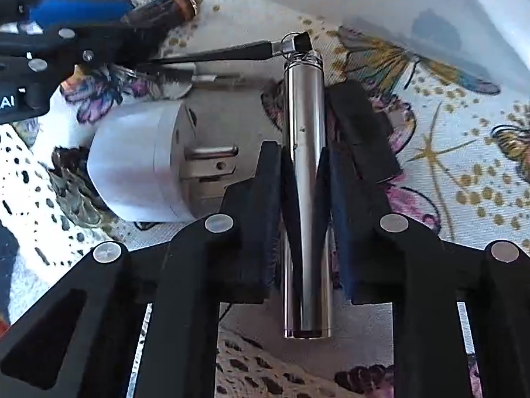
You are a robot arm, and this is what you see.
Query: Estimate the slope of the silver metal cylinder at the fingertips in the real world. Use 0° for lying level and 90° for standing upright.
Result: 4 deg.
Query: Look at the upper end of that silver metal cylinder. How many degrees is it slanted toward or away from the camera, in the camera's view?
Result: Away from the camera by 16 deg.
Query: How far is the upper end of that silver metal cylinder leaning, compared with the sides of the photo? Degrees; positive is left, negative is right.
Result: 1
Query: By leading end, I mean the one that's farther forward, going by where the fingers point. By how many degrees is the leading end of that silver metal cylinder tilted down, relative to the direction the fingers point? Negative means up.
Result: -41
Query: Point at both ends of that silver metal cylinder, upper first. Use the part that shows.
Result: [303, 51] and [307, 338]
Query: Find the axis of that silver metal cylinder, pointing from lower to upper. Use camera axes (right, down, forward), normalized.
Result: [0.03, -0.97, 0.23]
